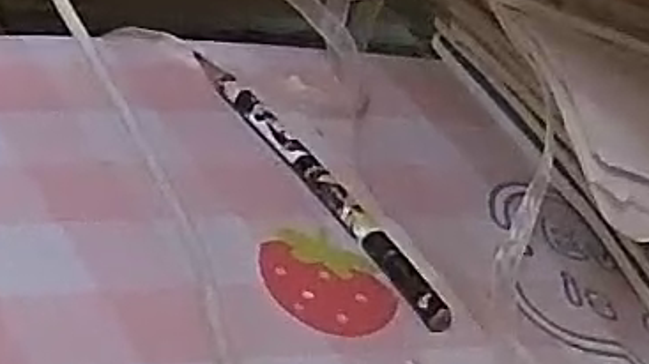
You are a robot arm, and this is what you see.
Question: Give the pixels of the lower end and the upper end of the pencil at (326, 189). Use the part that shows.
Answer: (447, 330) and (196, 55)

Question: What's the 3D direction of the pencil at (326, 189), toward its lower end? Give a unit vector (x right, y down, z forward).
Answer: [0.54, 0.54, -0.65]

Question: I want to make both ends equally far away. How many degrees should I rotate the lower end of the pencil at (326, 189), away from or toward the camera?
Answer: Turn it 41 degrees away from the camera.

